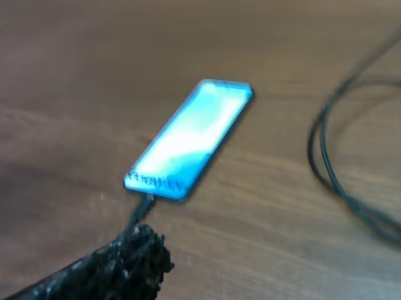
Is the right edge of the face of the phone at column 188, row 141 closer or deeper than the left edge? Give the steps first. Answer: Normal (right, down, forward): [-0.41, -0.64, -0.65]
Result: Closer.
